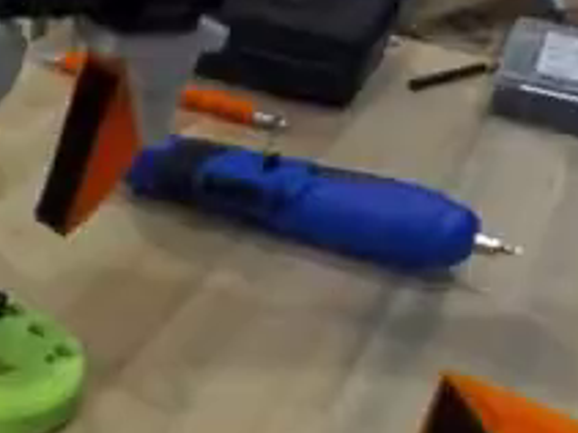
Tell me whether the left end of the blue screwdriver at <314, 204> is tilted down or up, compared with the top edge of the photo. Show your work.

Ends: left <132, 155>; right <516, 257>
Result: up

